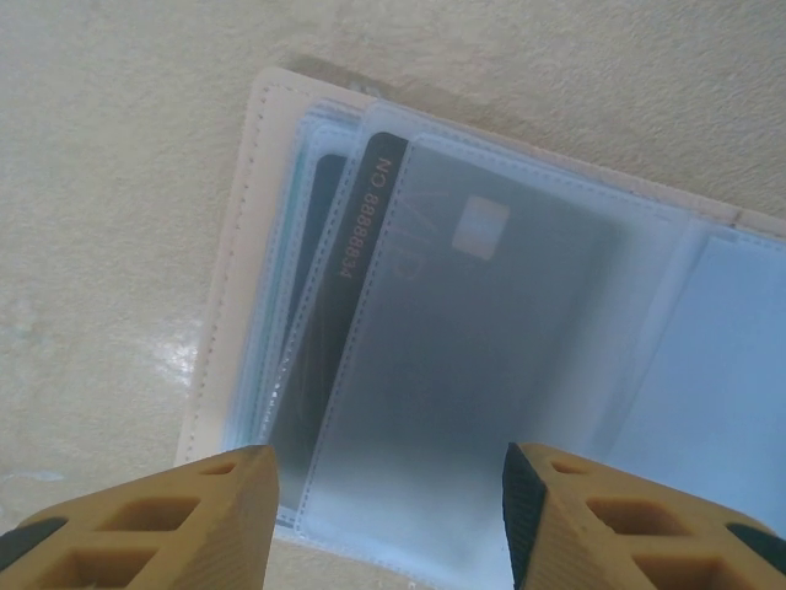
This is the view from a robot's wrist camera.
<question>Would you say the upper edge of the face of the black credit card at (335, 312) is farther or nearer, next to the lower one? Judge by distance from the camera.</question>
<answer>nearer</answer>
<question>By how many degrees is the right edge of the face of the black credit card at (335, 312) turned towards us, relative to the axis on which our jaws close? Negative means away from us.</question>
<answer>12</answer>
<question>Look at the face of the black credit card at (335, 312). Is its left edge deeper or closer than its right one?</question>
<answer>deeper</answer>
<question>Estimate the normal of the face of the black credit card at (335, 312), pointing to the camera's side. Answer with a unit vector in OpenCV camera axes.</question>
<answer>x=-0.21, y=0.17, z=-0.96</answer>
